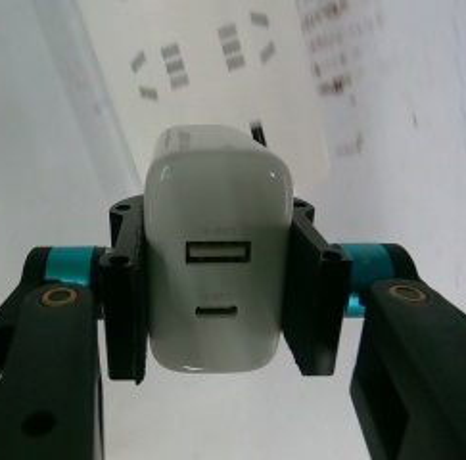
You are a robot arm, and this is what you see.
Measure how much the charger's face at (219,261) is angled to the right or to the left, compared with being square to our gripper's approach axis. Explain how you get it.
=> Normal (right, down, forward): (0.16, 0.28, -0.95)
Fingers: (-0.15, -0.31, 0.94)
Result: 0 degrees.
